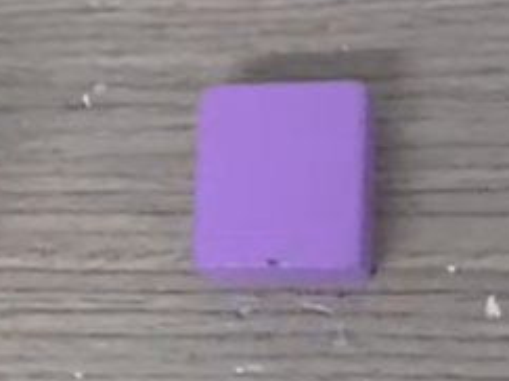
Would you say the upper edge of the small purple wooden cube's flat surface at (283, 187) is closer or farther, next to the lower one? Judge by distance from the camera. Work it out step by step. Normal (right, down, forward): x=-0.20, y=-0.23, z=-0.95
Result: farther
